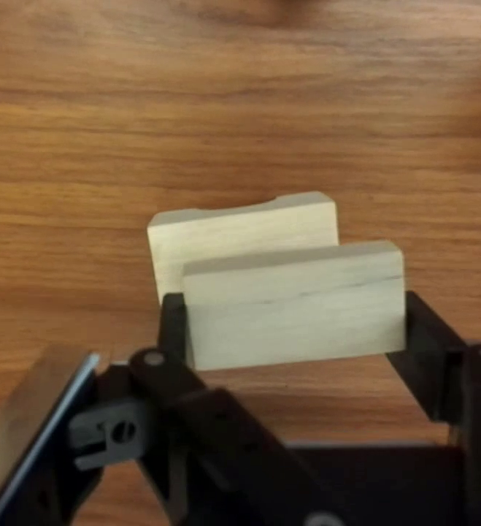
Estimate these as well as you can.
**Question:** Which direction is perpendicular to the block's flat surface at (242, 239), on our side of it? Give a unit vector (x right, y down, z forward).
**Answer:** (-0.01, 0.13, -0.99)

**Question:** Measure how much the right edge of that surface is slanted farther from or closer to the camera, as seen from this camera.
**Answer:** 0 deg.

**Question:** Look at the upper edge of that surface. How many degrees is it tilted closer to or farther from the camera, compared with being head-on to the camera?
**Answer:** 5 deg closer to the camera.

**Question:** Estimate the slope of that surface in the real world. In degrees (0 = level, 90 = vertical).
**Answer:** 8 deg.

